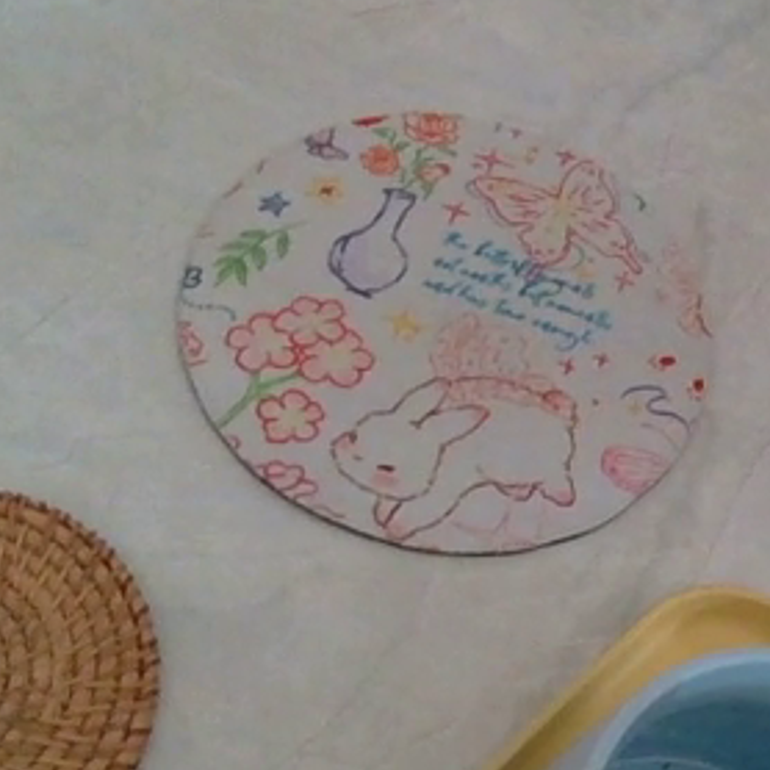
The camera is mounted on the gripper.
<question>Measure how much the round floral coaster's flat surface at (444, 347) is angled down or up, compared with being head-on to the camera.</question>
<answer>Up by 38°</answer>
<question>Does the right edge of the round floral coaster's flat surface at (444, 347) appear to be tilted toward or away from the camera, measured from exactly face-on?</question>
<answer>Away</answer>
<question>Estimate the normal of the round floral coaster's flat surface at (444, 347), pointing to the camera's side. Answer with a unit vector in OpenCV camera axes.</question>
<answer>x=0.09, y=-0.59, z=-0.80</answer>
